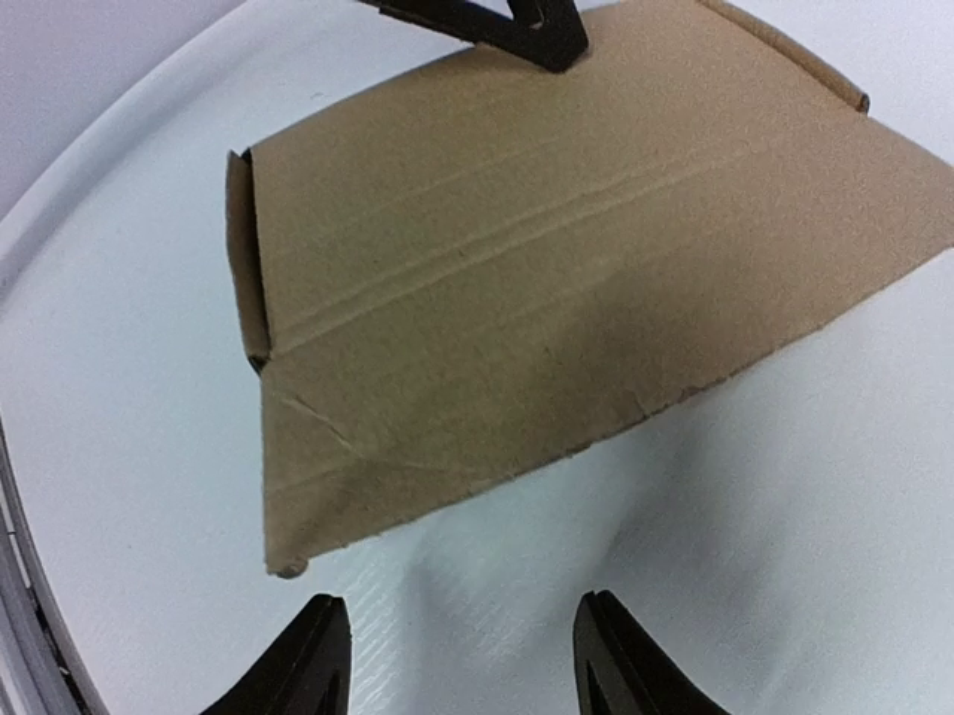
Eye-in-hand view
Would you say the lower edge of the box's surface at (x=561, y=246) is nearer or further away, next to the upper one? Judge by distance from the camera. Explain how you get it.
Normal (right, down, forward): [-0.23, -0.49, -0.84]
Result: nearer
